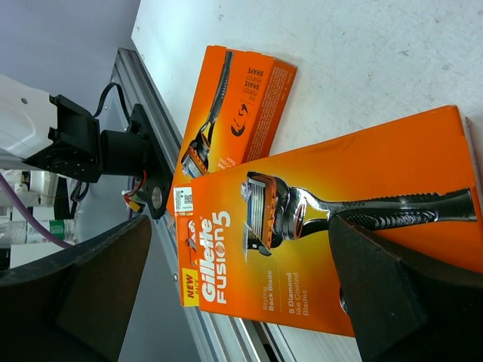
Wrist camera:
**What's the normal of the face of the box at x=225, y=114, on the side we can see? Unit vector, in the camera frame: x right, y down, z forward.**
(-0.78, -0.05, -0.63)

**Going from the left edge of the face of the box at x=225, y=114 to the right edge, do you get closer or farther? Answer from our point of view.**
Closer

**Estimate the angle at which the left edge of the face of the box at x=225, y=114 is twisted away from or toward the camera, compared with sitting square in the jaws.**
Away by 52 degrees

